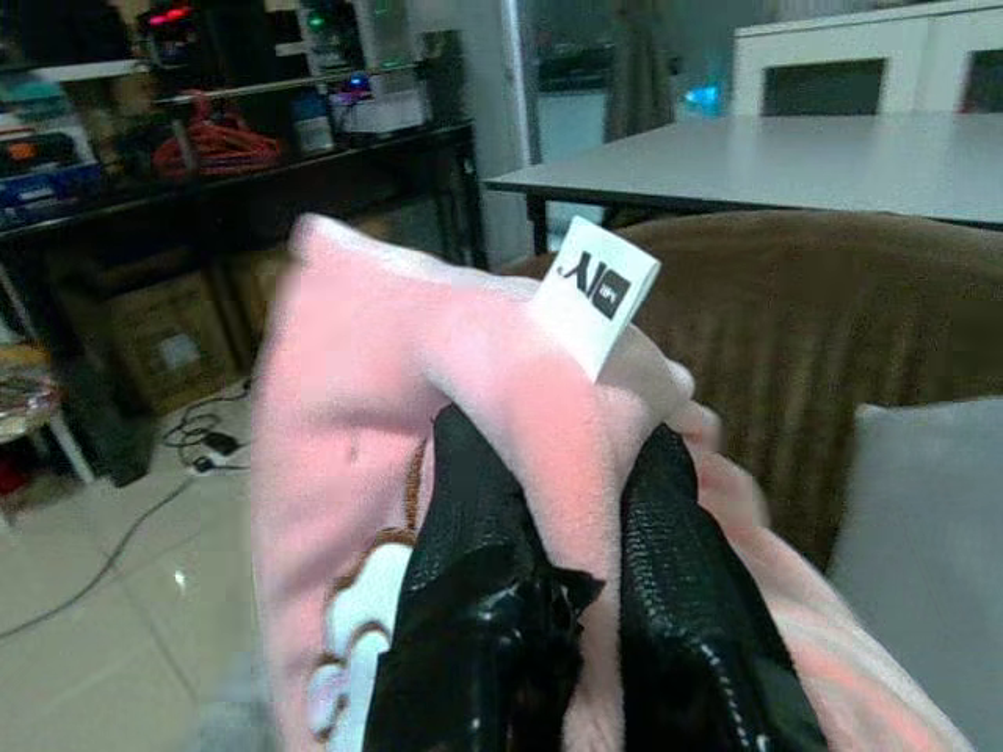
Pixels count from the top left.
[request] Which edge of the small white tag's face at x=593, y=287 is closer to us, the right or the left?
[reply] The right edge
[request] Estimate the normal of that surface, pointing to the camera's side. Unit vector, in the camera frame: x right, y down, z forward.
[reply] x=-0.77, y=-0.29, z=-0.57
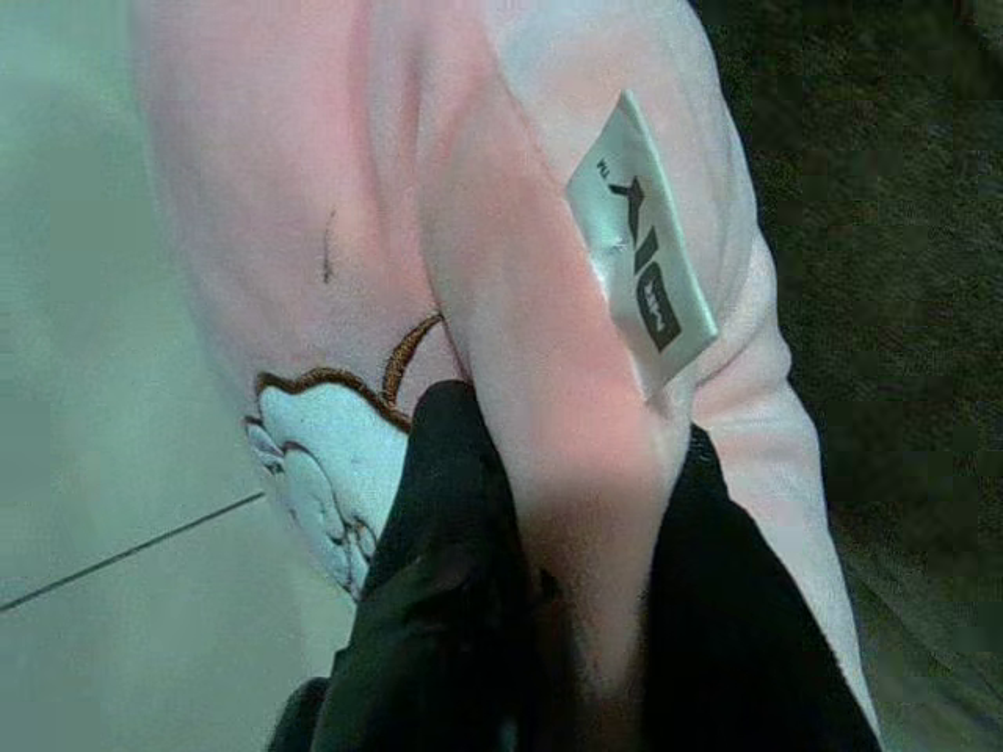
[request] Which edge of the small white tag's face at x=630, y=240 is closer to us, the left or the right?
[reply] The right edge
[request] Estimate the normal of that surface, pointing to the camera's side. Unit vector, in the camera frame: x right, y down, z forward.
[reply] x=-0.56, y=-0.01, z=-0.83
